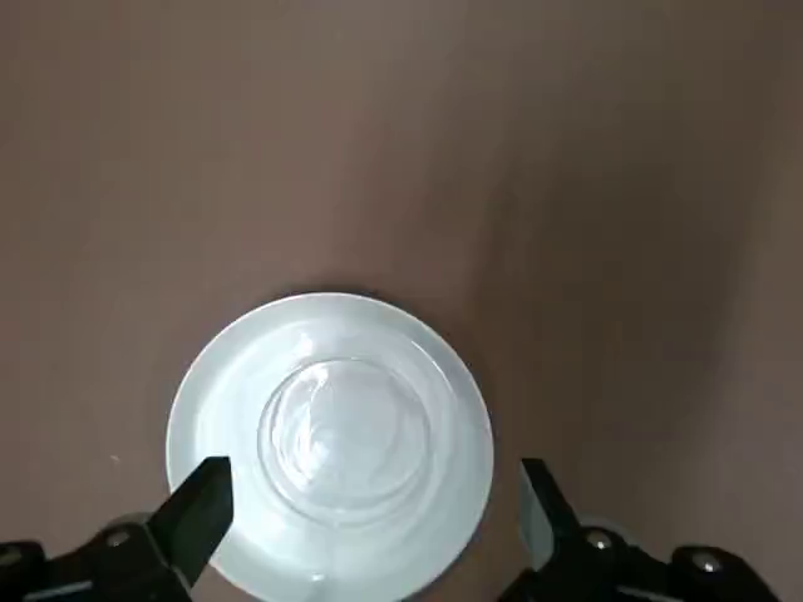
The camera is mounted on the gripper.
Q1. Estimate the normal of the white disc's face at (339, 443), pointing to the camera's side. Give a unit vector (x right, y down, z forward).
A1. [-0.02, 0.02, -1.00]

